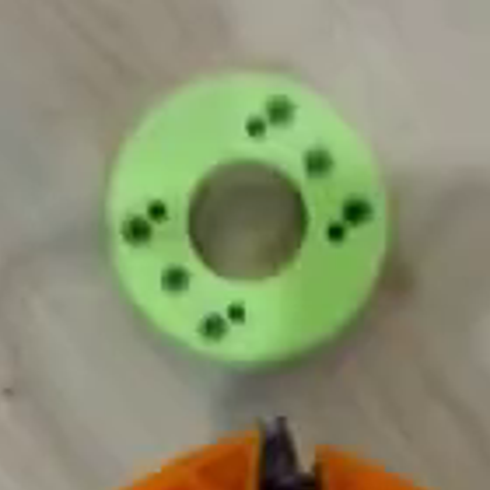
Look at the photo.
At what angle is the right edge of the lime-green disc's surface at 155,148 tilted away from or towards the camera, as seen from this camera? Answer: towards by 5 degrees
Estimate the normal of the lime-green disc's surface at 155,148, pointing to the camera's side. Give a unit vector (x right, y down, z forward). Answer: x=-0.03, y=0.08, z=-1.00
